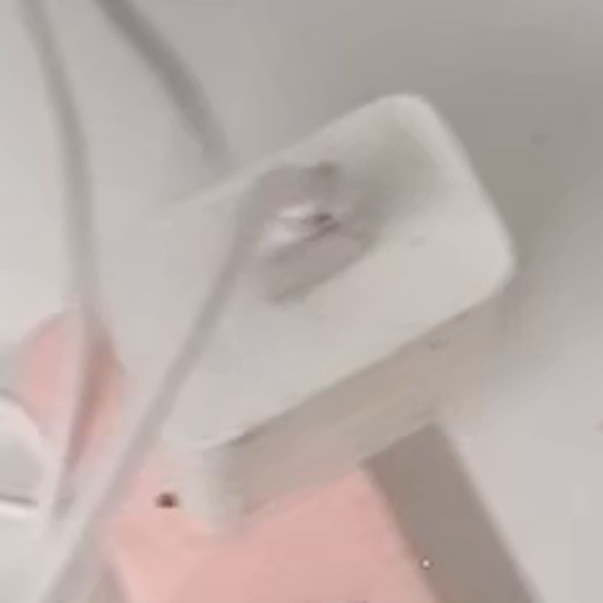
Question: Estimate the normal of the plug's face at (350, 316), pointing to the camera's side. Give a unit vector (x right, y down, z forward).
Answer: x=0.00, y=-0.32, z=-0.95

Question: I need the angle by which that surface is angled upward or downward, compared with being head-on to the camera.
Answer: 18° up

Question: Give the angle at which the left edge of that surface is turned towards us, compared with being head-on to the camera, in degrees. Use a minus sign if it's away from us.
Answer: 2

